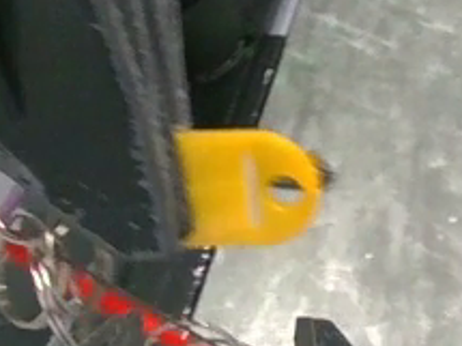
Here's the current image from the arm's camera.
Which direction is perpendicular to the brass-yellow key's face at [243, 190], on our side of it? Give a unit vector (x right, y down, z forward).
(-0.16, 0.33, -0.93)
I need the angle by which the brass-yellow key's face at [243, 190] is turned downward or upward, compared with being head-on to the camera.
21 deg down
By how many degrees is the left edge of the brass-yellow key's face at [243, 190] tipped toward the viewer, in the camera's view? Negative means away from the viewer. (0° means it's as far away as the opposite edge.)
-9
